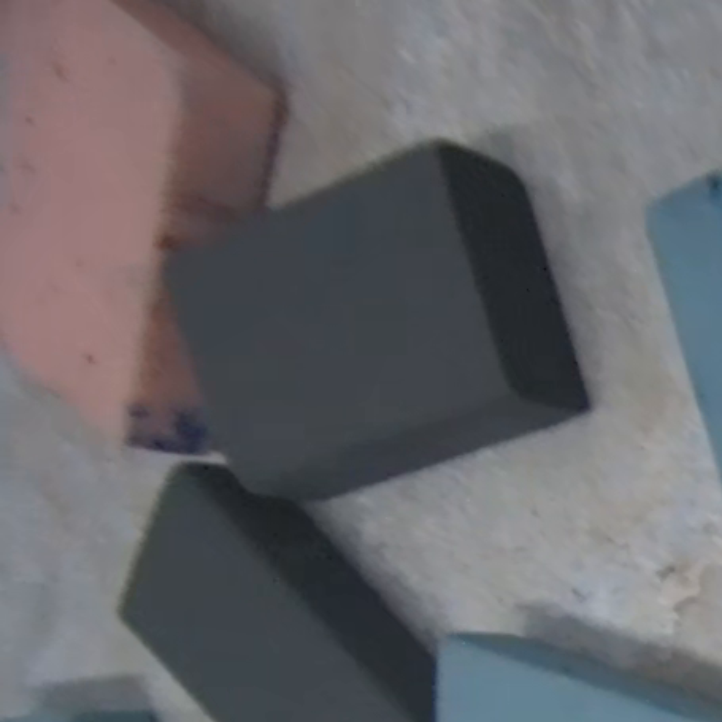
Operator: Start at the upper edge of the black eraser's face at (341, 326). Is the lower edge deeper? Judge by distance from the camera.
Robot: No.
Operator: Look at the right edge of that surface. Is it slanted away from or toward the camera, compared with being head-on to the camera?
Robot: Toward.
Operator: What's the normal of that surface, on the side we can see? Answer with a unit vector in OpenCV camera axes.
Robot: [-0.82, -0.07, -0.56]
